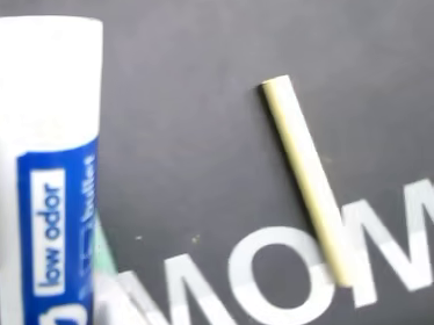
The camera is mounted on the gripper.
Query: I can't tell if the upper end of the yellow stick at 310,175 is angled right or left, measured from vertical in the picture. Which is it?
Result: Left.
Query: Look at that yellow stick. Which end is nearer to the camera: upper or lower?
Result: Upper.
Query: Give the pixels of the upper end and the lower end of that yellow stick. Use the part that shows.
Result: 273,78 and 350,286
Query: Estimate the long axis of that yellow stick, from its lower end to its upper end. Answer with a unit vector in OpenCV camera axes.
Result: [-0.31, -0.91, -0.27]
